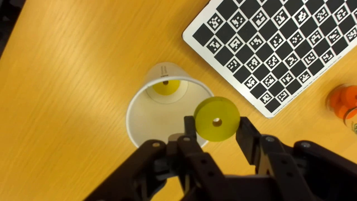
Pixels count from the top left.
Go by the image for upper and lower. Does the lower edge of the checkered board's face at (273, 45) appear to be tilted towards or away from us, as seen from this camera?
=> Away.
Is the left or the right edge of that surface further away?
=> Right.
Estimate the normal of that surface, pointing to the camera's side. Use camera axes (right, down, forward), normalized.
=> (0.16, 0.47, -0.87)
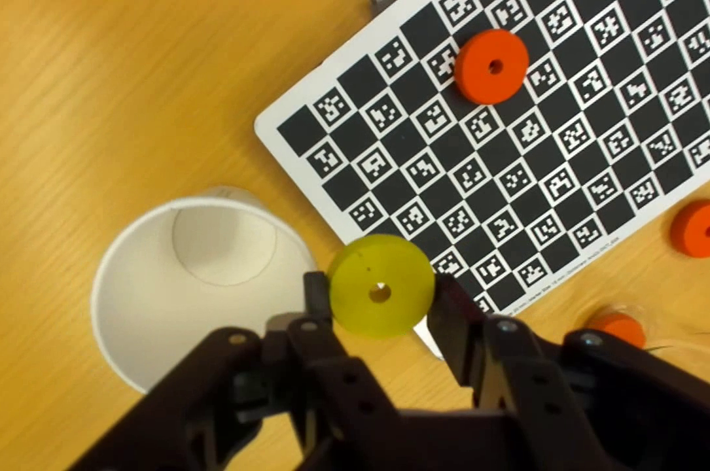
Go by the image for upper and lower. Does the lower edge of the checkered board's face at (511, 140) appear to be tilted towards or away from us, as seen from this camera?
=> Away.
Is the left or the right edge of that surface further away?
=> Right.
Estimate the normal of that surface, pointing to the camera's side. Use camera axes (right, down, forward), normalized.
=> (0.23, 0.33, -0.91)
